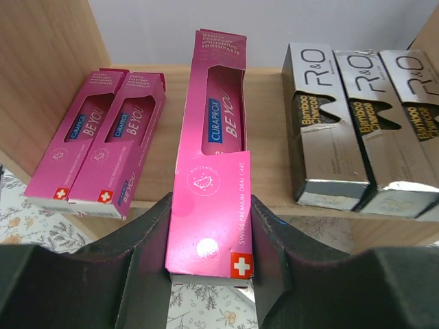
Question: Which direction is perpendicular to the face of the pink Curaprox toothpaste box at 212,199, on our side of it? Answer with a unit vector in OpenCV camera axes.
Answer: [0.08, -0.50, -0.86]

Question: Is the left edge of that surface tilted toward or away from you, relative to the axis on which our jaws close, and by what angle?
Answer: 4 degrees toward

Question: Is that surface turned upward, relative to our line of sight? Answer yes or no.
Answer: Yes

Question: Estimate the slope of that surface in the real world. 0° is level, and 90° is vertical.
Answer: 8 degrees

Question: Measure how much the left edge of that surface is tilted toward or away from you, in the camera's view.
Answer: 4 degrees toward

